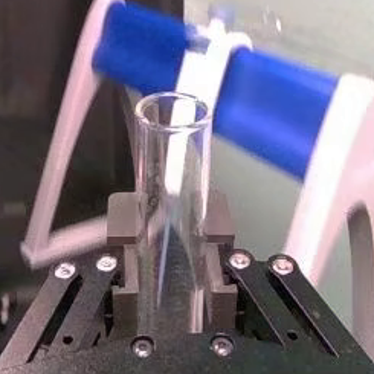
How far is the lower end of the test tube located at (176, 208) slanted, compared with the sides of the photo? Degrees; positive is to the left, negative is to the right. 3
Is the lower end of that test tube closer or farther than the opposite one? Farther.
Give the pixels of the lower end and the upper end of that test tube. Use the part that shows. (169, 335) and (182, 92)
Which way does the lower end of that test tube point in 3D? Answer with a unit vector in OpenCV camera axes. [-0.06, 0.88, 0.47]
